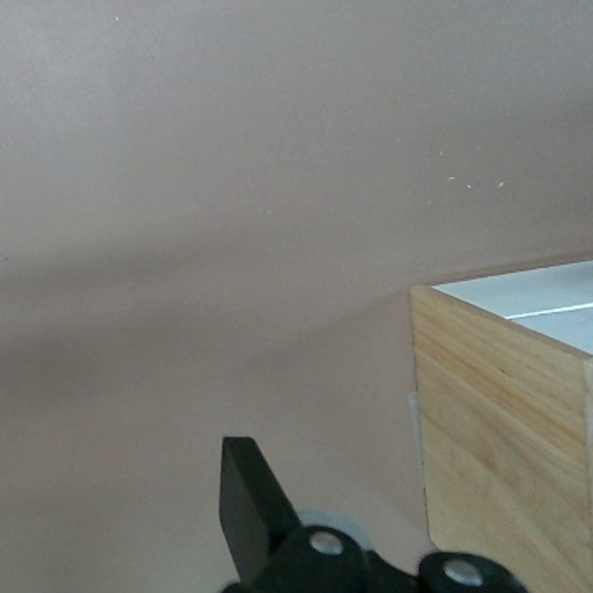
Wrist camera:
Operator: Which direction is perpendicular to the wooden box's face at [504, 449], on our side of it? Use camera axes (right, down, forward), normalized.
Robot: (-0.94, 0.14, -0.30)
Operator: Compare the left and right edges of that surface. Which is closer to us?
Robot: The right edge.
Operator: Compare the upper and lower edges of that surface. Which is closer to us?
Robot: The upper edge.
